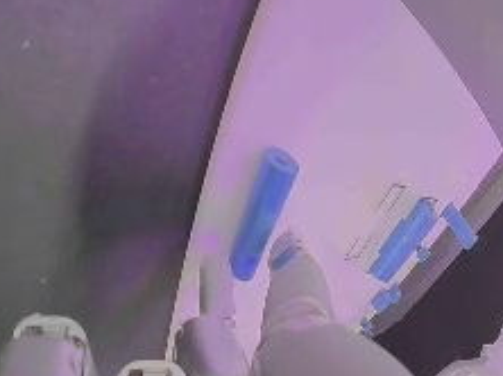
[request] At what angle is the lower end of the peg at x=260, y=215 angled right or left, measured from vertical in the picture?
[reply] 23° left.
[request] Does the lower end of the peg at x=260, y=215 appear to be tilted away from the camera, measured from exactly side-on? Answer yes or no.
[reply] Yes.
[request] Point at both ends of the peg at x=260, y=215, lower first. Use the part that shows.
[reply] x=235, y=277 and x=287, y=153
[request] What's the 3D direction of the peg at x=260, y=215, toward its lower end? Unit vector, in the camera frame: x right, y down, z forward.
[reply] [-0.36, 0.78, 0.50]
